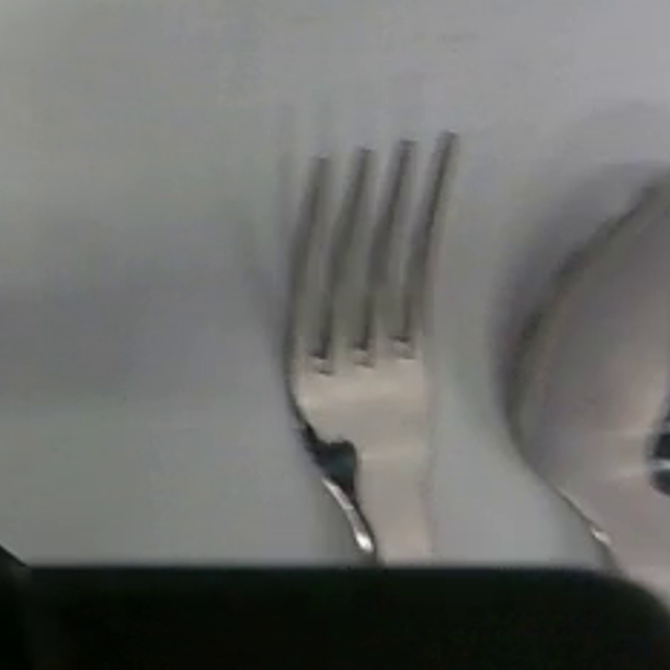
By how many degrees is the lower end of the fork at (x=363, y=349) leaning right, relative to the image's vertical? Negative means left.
3
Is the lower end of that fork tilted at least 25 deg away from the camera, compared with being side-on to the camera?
Nope.
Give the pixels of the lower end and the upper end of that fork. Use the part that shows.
(x=375, y=561) and (x=351, y=144)
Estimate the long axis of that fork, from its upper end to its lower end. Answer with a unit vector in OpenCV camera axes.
(0.04, 0.97, 0.23)
